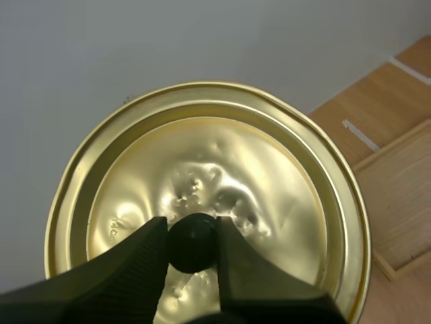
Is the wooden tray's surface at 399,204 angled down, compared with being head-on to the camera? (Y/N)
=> N
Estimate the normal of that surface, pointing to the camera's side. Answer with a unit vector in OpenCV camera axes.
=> x=-0.33, y=-0.45, z=-0.83
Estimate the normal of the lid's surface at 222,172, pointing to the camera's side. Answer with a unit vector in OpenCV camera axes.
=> x=-0.12, y=-0.12, z=-0.99
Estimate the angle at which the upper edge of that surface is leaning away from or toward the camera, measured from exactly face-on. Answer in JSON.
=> {"direction": "away", "degrees": 5}
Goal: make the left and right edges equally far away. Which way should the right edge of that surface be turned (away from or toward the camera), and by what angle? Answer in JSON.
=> {"turn": "away", "degrees": 6}
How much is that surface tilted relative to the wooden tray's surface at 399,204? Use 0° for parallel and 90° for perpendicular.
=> 24°.
